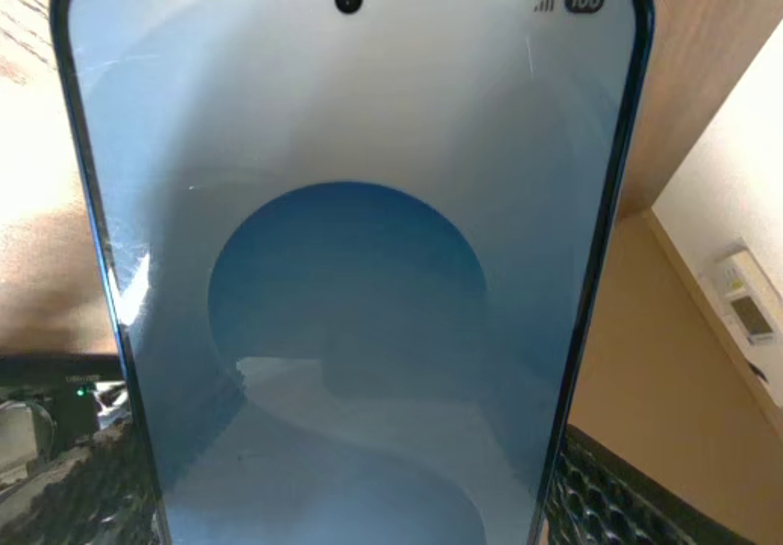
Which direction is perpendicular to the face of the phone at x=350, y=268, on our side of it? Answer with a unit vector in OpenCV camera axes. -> [0.07, 0.35, -0.93]
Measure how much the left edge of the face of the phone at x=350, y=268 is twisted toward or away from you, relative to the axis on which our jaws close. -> 1 degree toward.
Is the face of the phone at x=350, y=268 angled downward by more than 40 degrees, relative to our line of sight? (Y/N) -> N
